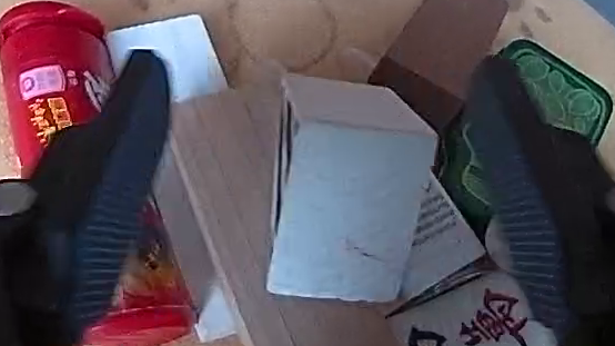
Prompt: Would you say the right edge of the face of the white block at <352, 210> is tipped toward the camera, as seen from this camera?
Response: Nope

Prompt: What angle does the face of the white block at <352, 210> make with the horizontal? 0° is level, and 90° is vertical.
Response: 48 deg

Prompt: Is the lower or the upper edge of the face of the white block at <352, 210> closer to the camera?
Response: The upper edge

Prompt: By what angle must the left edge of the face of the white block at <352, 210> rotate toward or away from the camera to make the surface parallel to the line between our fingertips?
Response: Turn it away from the camera by 8 deg

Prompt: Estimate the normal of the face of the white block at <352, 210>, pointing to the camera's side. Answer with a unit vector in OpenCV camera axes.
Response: x=0.15, y=0.40, z=-0.91

